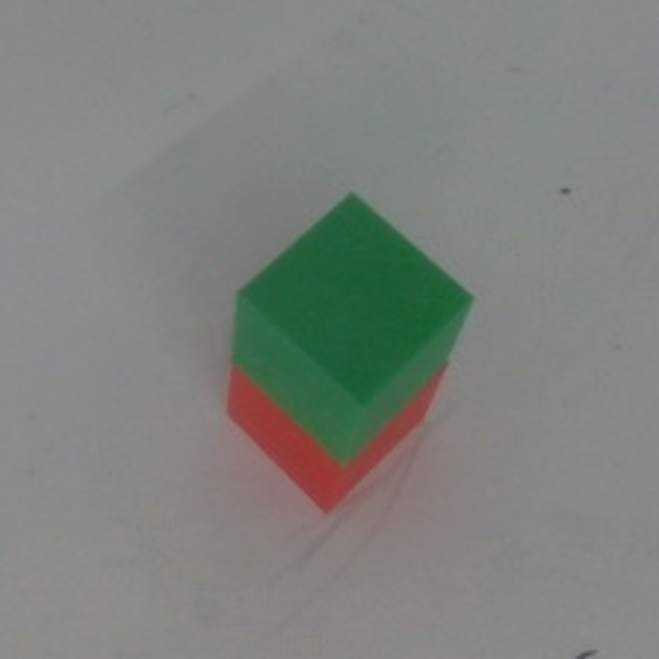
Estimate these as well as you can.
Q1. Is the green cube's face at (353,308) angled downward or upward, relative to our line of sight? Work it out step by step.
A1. Normal (right, down, forward): (0.09, -0.29, -0.95)
Result: upward

